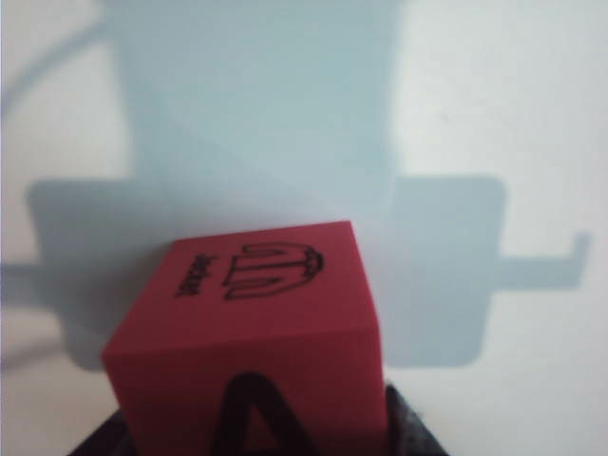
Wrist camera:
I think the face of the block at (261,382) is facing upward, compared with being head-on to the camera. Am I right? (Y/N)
N

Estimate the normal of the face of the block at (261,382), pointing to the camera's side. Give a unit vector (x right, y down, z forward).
(0.04, 0.35, -0.94)

